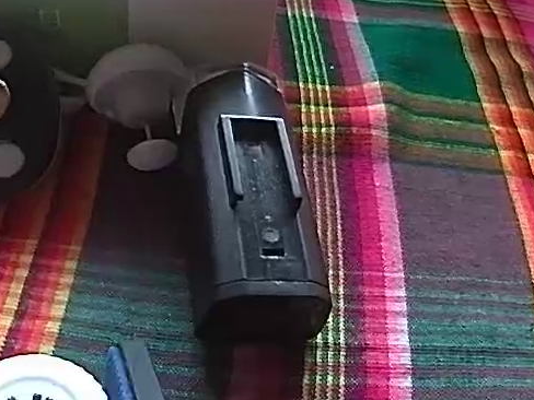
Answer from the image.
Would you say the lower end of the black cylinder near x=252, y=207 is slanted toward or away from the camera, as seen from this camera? Toward the camera.
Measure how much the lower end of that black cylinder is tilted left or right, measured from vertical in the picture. 10 degrees right.
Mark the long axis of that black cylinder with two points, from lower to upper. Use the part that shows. x=272, y=348 and x=225, y=67
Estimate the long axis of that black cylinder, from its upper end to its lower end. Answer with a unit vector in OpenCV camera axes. [0.16, 0.82, -0.56]
